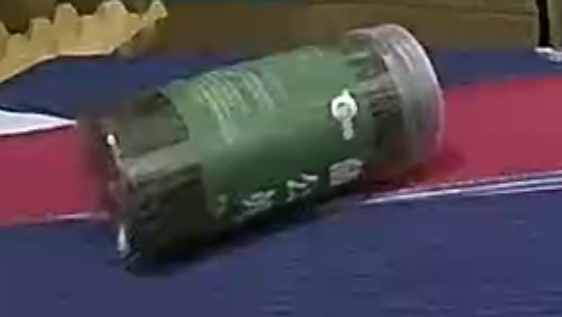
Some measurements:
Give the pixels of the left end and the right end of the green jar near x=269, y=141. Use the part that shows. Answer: x=101, y=202 and x=440, y=83
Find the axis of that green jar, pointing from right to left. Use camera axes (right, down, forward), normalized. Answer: [-0.87, 0.30, -0.39]
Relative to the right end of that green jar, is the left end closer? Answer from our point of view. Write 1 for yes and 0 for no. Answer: 1
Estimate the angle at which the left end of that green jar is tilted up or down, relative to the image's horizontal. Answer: down by 19 deg
